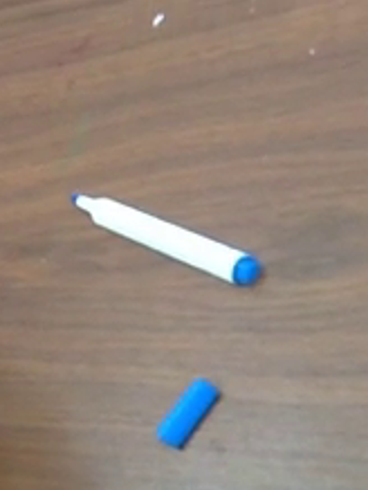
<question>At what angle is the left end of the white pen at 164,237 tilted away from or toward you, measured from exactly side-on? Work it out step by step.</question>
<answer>Ends: left 71,199; right 259,275
Axis, right to left (right, down, forward): [-0.75, -0.33, 0.57]
Result: 37 deg away from me</answer>
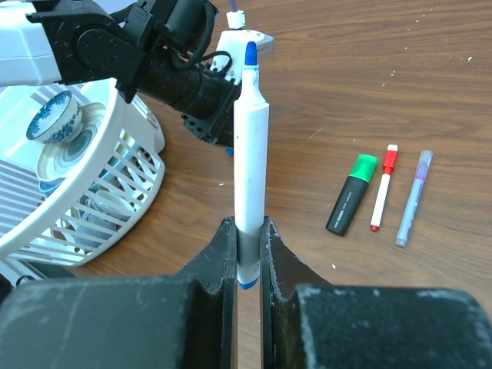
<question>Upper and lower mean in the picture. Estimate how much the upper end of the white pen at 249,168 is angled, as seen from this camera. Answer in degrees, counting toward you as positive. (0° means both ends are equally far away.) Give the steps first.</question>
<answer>Ends: upper 253,41; lower 246,288
Axis, lower to upper (right, down, forward): [0.02, -0.88, -0.47]
Result: 29</answer>
